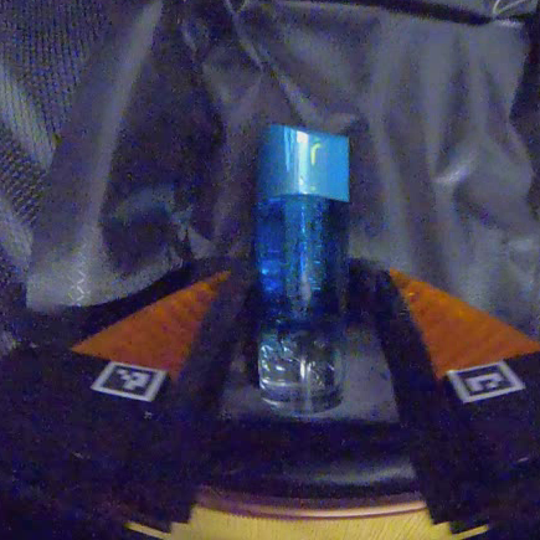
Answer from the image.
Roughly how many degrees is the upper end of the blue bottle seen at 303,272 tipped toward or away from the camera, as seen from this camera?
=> 6° toward.
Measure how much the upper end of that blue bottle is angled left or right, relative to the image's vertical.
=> 1° right.
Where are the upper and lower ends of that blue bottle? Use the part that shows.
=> 306,126 and 302,412
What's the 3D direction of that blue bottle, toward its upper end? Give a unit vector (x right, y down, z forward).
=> x=0.03, y=-1.00, z=-0.08
